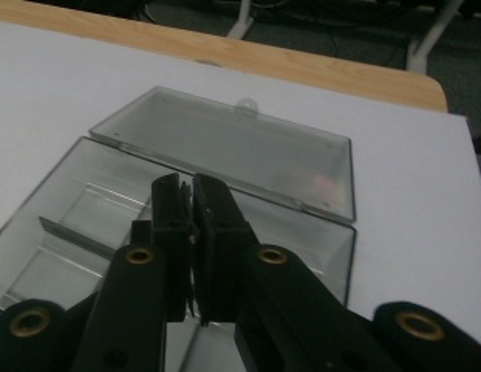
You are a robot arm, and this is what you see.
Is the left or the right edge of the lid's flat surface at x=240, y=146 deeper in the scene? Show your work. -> Normal (right, down, forward): [0.17, -0.61, -0.78]
Result: the right edge
